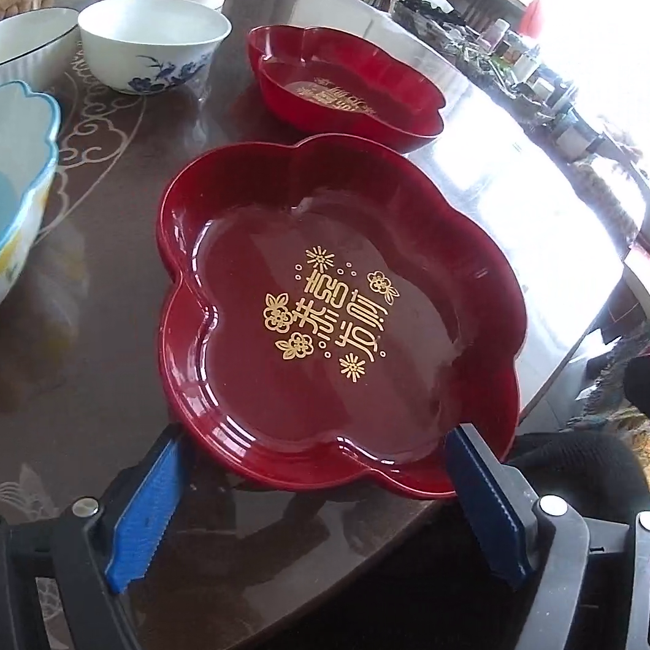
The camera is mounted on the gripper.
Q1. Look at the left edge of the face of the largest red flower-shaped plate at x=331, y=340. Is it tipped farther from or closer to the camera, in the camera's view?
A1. Closer to the camera.

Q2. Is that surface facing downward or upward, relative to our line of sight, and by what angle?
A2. 24 deg upward.

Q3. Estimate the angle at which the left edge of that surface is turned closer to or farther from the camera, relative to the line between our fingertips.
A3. 18 deg closer to the camera.

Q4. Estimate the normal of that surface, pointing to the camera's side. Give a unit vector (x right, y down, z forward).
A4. x=0.34, y=-0.42, z=-0.84

